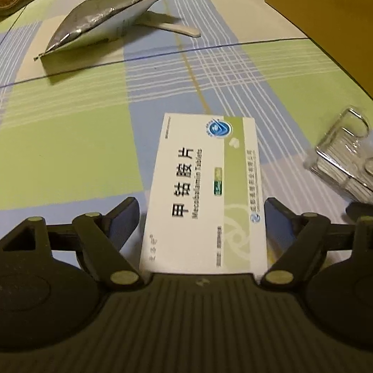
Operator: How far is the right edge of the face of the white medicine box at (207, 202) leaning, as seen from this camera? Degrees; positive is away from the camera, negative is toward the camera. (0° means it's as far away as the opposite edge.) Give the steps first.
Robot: Normal (right, down, forward): (-0.07, -0.47, -0.88)
Result: 0
